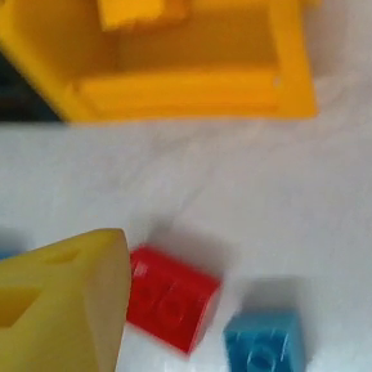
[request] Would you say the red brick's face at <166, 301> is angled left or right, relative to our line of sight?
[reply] Left.
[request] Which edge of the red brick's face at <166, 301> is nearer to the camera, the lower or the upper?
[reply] The upper edge.
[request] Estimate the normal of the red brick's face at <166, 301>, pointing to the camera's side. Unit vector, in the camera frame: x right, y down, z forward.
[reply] x=-0.44, y=0.21, z=-0.87
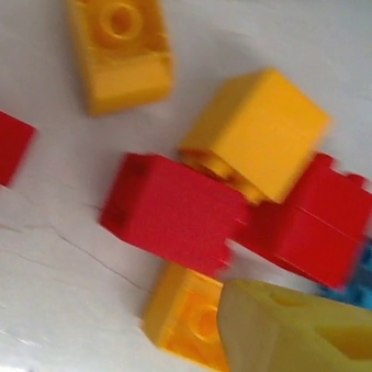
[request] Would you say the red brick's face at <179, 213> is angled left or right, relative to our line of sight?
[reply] Right.
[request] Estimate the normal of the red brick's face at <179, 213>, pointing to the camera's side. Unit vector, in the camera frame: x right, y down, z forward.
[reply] x=0.43, y=0.10, z=-0.90
